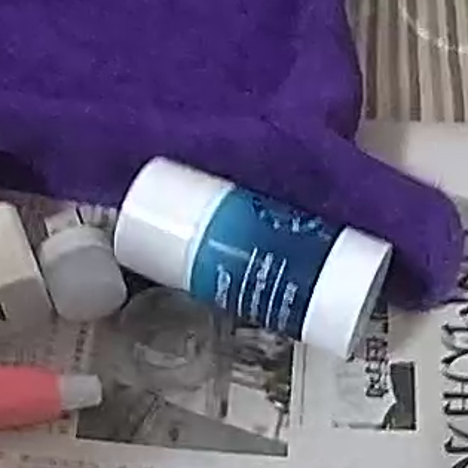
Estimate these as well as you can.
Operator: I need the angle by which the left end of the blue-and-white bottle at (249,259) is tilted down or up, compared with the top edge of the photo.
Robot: 23 degrees up
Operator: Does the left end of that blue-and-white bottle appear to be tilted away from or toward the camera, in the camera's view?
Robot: away
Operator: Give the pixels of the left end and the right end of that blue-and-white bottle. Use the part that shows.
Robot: (119,201) and (379,314)
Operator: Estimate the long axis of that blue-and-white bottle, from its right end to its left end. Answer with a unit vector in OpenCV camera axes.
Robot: x=-0.89, y=-0.39, z=0.24
